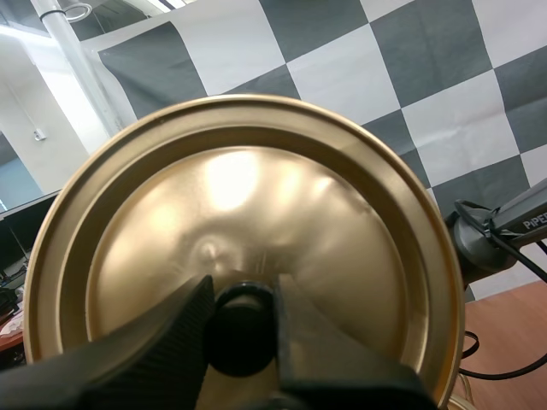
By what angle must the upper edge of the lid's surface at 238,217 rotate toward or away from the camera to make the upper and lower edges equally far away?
Turn it toward the camera by 7°.

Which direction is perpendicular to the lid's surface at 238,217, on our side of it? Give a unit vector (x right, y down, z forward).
(-0.02, -0.15, -0.99)

